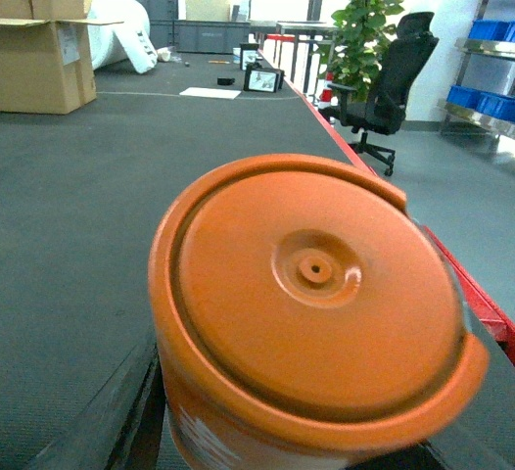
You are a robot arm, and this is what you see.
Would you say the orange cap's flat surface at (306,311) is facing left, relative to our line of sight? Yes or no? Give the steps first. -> Normal (right, down, forward): x=0.14, y=-0.21, z=-0.97
Result: No.
